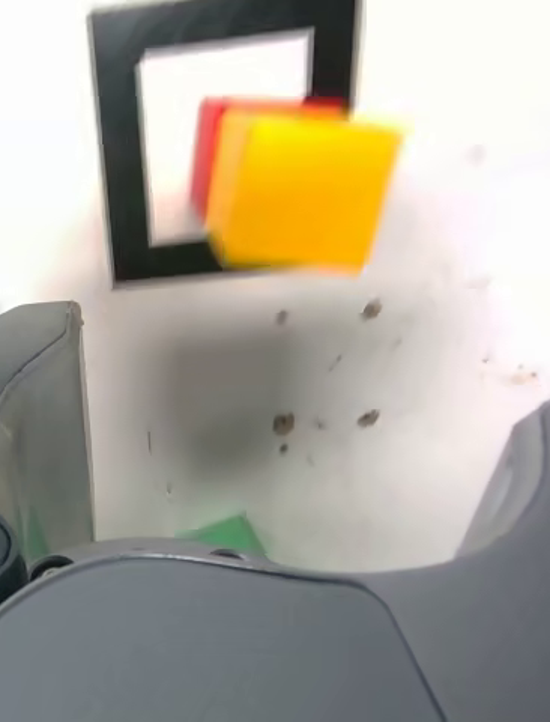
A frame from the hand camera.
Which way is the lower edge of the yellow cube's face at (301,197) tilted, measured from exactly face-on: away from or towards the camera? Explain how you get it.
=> Normal (right, down, forward): (0.22, 0.42, -0.88)
Result: away
